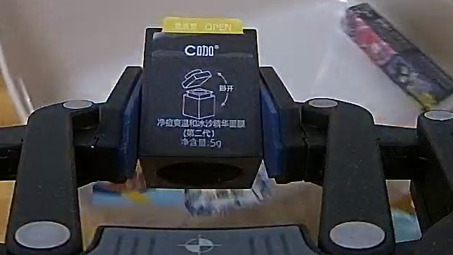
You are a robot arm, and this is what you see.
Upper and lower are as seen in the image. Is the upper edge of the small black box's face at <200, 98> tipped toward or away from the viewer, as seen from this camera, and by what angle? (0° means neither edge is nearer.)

29° away.

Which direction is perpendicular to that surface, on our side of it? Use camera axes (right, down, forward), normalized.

x=0.02, y=-0.43, z=-0.90

